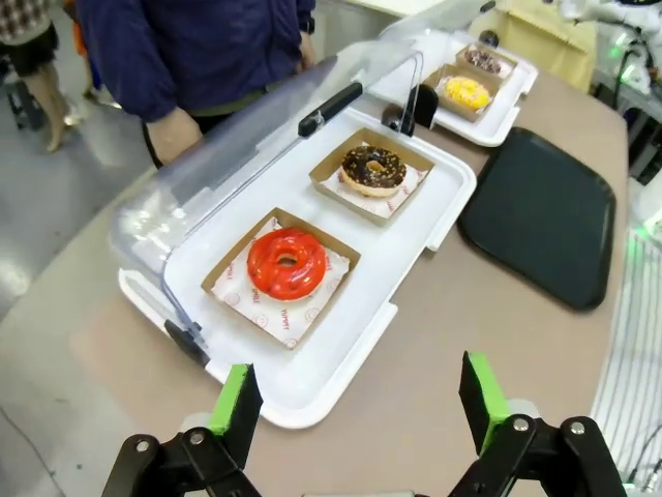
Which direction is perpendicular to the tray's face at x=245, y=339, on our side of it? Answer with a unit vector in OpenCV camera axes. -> x=0.05, y=-0.55, z=-0.83
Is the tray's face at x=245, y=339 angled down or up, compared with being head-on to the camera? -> up
